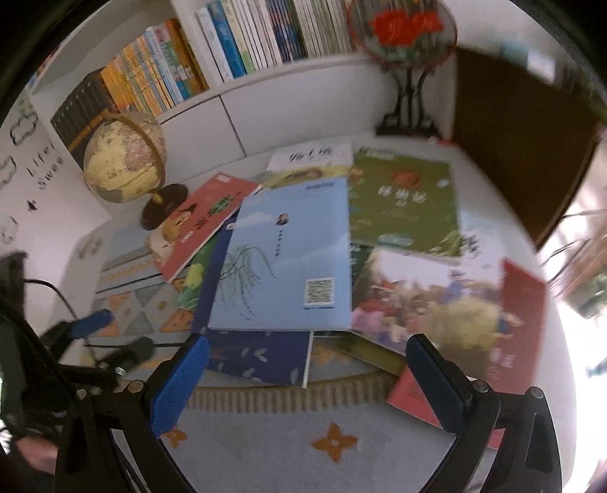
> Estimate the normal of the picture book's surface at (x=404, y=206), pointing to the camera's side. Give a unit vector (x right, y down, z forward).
x=-0.19, y=-0.64, z=-0.74
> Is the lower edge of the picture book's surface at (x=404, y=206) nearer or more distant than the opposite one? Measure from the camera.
Nearer
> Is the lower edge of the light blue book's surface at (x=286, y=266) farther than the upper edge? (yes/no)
No
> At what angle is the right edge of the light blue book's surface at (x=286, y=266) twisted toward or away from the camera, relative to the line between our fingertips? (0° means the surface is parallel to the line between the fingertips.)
19° toward the camera
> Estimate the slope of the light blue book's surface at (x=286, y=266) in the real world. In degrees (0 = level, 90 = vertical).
7°
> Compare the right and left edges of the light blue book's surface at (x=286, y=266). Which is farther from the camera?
The left edge
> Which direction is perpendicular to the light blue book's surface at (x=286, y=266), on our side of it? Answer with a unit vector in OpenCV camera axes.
x=-0.33, y=-0.57, z=-0.75
